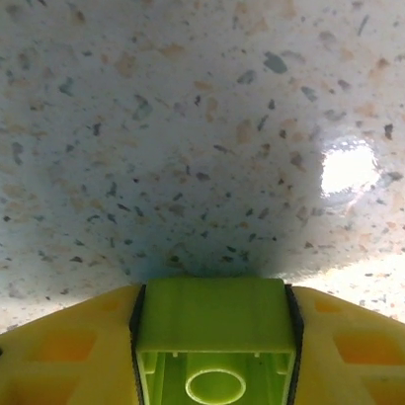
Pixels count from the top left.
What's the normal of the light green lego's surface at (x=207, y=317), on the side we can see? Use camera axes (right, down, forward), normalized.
x=0.01, y=-0.80, z=-0.60
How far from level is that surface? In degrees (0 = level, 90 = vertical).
86 degrees.
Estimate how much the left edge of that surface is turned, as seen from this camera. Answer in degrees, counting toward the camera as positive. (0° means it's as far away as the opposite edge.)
1
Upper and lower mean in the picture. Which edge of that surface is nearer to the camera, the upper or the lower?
The lower edge.
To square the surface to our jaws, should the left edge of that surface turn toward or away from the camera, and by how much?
Turn it 2 degrees away from the camera.
